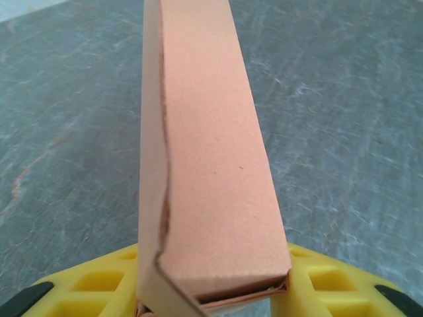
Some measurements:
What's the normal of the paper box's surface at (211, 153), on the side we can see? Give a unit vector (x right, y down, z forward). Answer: [0.23, -0.51, -0.83]
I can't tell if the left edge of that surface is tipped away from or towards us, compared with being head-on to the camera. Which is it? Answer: towards
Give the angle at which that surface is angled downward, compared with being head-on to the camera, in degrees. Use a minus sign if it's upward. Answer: -33
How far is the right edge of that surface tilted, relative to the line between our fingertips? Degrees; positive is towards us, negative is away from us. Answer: -14
